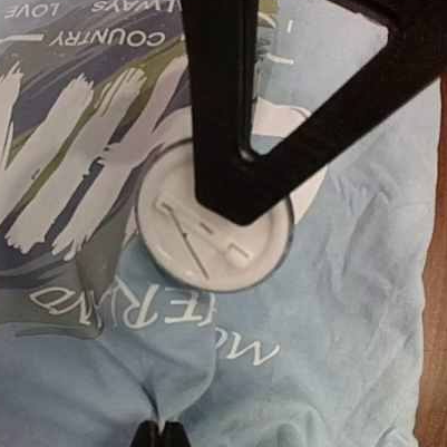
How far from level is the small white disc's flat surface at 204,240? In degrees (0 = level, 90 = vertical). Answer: 33 degrees
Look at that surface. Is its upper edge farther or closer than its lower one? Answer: closer
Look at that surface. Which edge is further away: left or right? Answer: left
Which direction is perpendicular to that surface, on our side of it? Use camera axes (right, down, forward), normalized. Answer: (-0.19, 0.21, -0.96)
